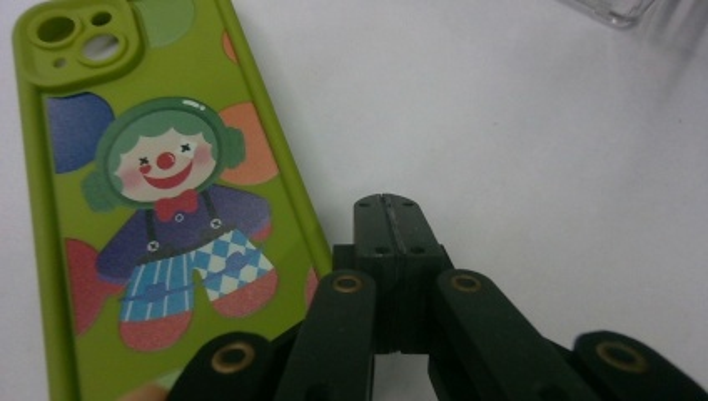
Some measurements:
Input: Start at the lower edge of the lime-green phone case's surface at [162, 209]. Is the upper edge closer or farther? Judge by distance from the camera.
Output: farther
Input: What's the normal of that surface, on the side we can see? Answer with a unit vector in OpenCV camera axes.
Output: (0.03, -0.35, -0.94)
